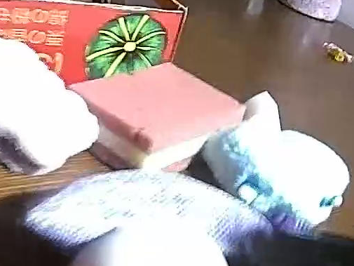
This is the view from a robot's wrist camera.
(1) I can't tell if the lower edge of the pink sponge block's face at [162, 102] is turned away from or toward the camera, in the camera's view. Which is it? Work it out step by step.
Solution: Normal (right, down, forward): x=0.31, y=-0.82, z=-0.48
Result: Toward.
